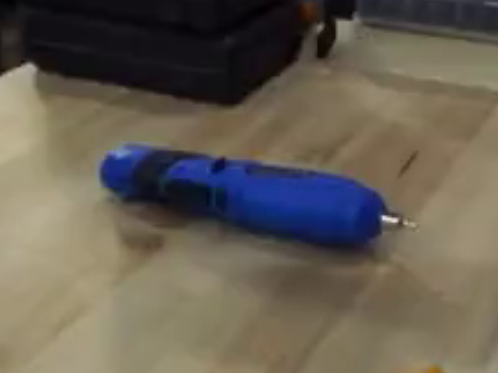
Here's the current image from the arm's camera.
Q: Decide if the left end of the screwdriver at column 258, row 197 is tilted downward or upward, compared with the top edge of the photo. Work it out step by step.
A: Ends: left column 101, row 162; right column 414, row 231
Result: upward
